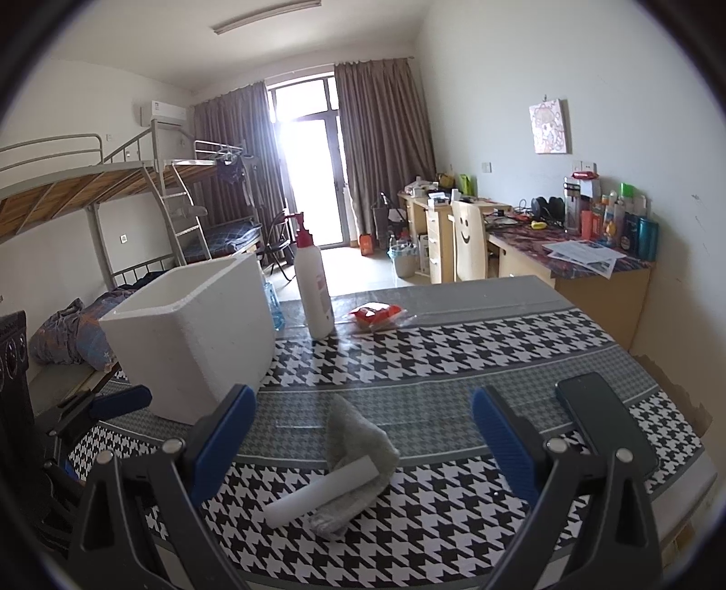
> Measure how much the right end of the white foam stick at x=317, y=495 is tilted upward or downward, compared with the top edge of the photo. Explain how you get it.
Ends: right x=374, y=463; left x=259, y=521
Result: 27° upward
